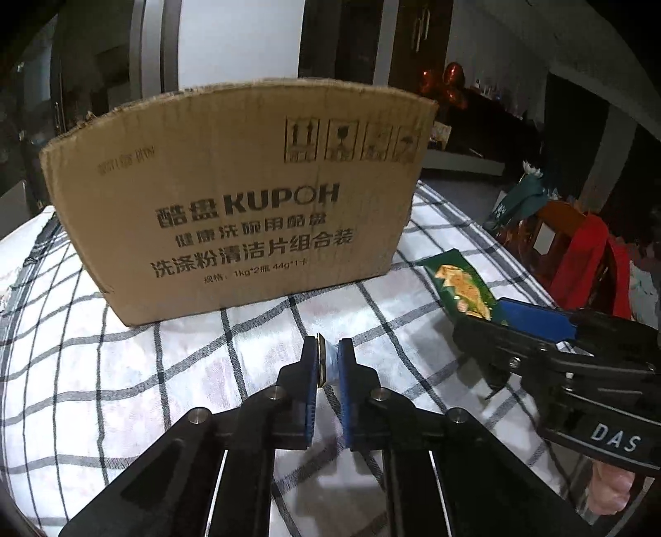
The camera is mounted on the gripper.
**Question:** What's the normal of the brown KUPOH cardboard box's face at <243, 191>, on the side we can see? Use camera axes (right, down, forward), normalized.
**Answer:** (0.35, 0.68, -0.64)

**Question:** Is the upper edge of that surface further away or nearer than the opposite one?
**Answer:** nearer

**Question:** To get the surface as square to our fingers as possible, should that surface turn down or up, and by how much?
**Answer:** turn it up by 34 deg

